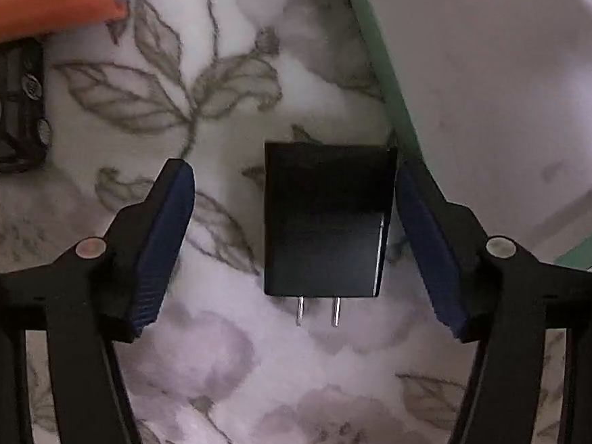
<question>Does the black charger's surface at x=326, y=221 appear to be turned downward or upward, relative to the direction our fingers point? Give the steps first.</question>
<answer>Normal (right, down, forward): (-0.03, 0.29, -0.96)
Fingers: (-0.02, -0.61, 0.79)
Result: upward</answer>
